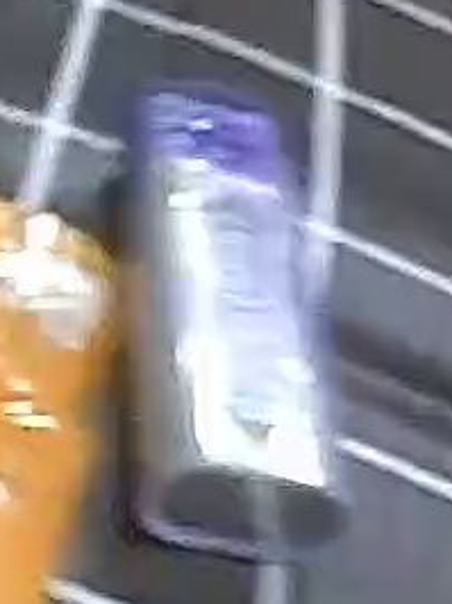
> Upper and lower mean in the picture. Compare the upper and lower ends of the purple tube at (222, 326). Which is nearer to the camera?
The lower end
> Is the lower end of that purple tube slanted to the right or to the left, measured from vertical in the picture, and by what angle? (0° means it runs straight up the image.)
To the right by 6°
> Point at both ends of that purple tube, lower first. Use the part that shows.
(238, 564) and (192, 90)
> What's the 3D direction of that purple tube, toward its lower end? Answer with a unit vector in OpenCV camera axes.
[0.06, 0.77, -0.63]
